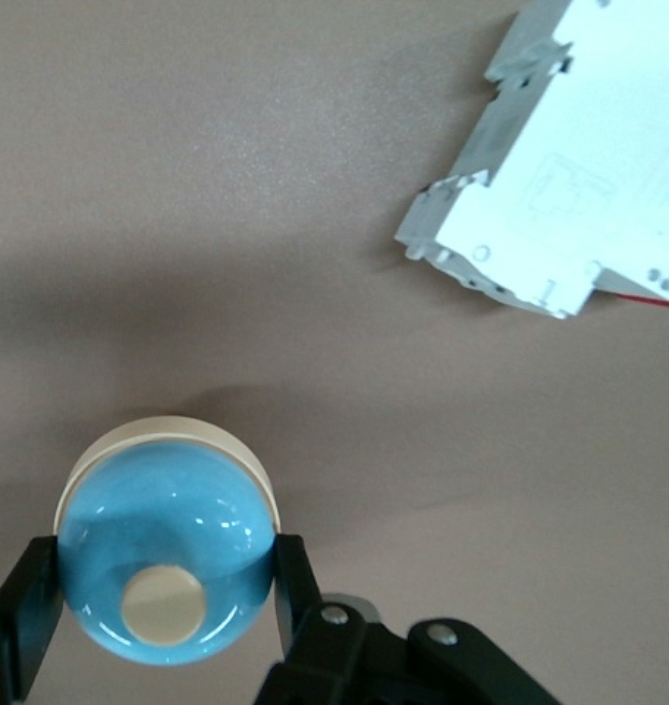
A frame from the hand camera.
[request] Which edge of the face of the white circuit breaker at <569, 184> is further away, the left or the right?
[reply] the right edge
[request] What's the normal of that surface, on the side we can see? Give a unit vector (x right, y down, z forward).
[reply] (0.23, 0.19, -0.96)
